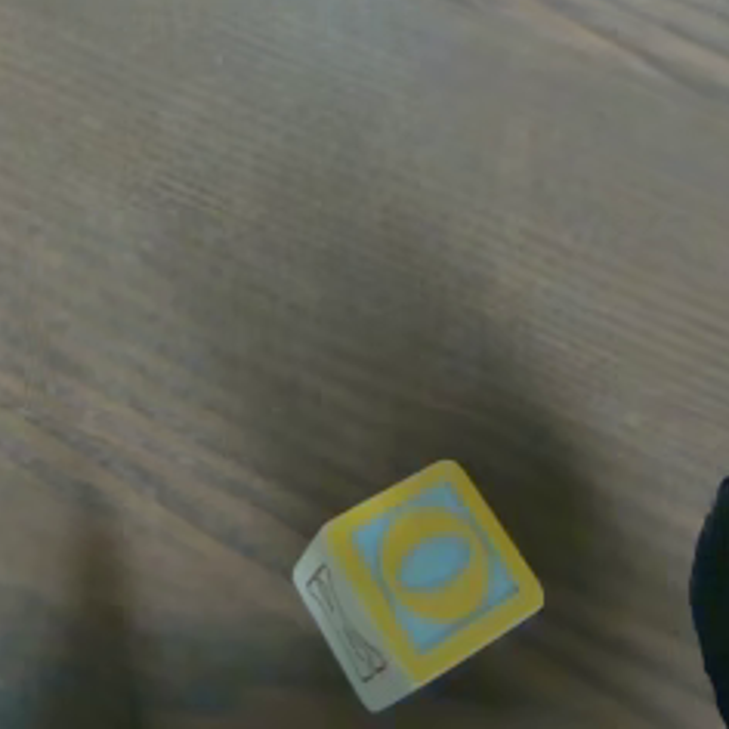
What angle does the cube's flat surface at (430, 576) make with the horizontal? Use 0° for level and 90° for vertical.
3 degrees
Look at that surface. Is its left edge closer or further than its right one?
closer
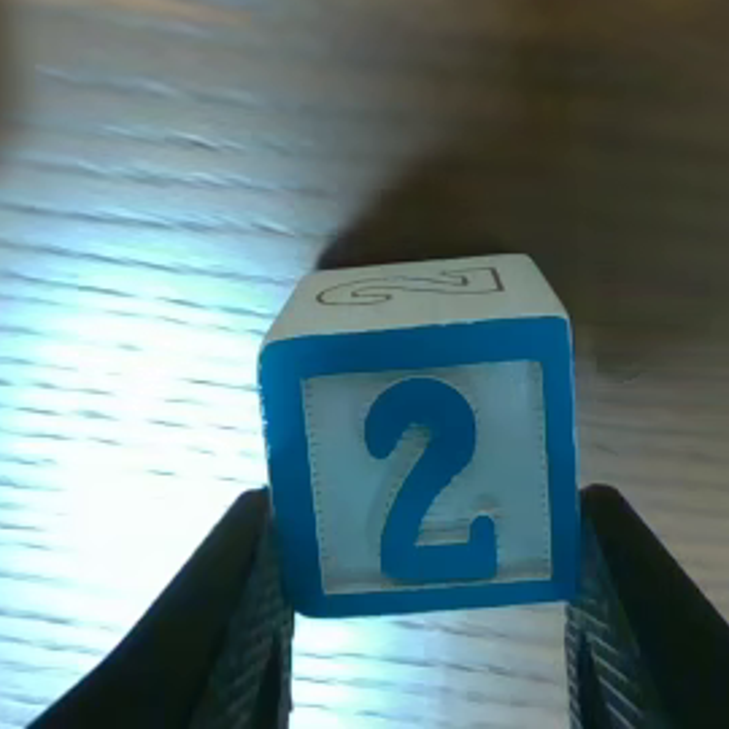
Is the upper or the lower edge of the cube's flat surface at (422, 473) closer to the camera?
upper
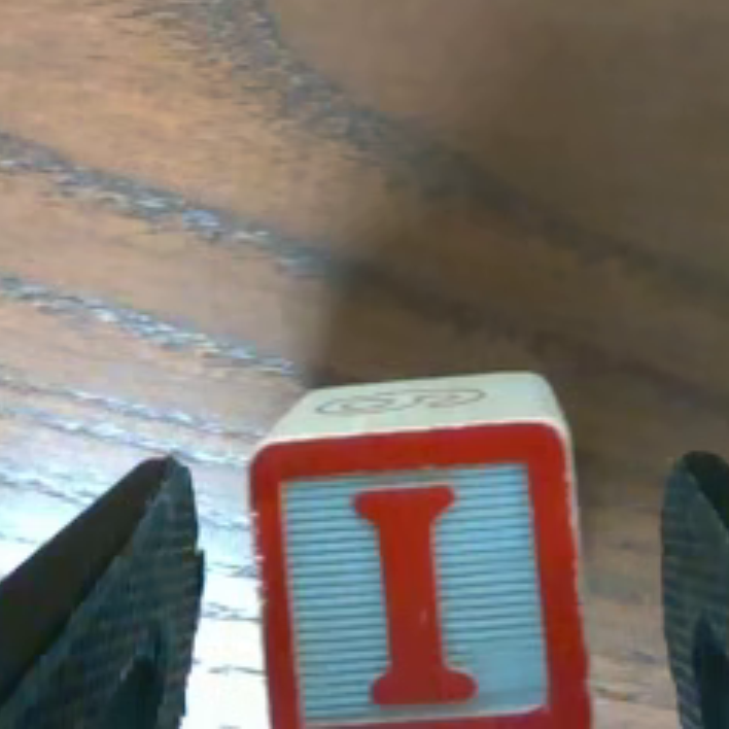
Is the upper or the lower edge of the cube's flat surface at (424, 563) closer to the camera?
upper
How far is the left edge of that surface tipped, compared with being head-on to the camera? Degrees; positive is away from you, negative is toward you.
4
